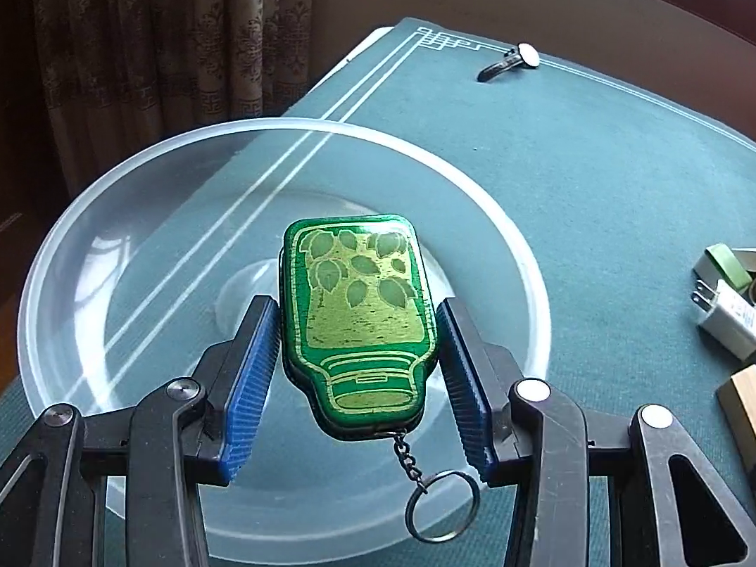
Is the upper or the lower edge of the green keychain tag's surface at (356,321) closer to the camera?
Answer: The lower edge
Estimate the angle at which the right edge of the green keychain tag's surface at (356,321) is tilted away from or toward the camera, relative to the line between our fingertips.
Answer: 2 degrees away from the camera
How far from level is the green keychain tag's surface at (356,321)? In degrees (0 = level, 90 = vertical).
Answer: 12 degrees
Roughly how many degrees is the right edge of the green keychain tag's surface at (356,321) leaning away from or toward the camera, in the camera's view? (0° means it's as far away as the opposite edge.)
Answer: 3 degrees away from the camera
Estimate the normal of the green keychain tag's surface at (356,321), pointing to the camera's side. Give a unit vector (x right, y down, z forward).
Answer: x=0.09, y=-0.45, z=-0.89
